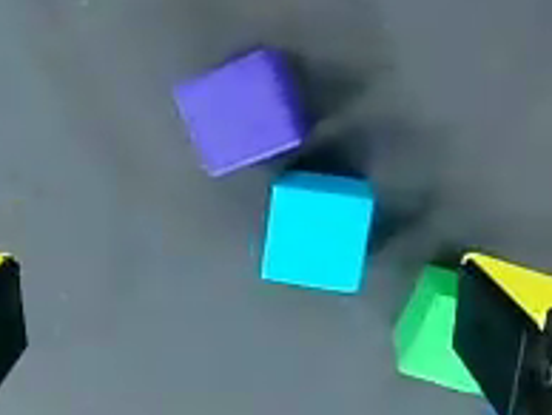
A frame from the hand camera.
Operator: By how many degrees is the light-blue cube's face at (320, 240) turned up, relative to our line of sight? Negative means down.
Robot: -18
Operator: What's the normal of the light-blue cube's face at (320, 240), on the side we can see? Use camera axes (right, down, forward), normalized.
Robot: (-0.14, 0.25, -0.96)
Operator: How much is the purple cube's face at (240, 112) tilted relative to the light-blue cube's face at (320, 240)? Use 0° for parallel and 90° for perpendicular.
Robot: 1 deg
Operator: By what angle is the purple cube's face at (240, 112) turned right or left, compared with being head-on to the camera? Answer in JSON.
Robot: {"direction": "left", "degrees": 10}
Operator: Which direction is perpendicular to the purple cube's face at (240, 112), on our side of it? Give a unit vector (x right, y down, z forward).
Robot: (-0.11, 0.25, -0.96)
